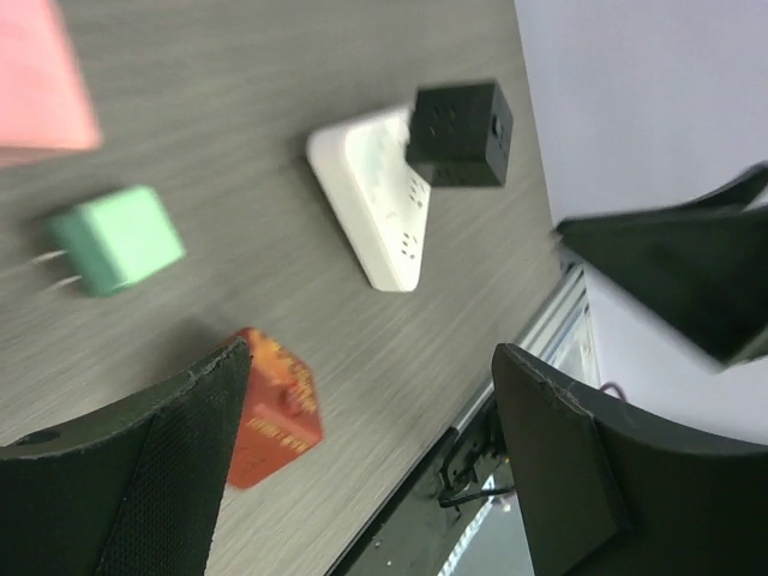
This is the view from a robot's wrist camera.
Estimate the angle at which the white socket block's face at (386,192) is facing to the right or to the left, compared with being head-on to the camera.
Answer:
57° right
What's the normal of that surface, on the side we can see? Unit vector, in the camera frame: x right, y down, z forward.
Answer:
[0.84, 0.09, -0.54]
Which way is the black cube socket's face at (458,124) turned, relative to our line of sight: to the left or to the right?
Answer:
left
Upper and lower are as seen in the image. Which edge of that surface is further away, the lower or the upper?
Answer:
upper
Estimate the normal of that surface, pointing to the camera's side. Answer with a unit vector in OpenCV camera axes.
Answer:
[-0.43, -0.16, -0.89]
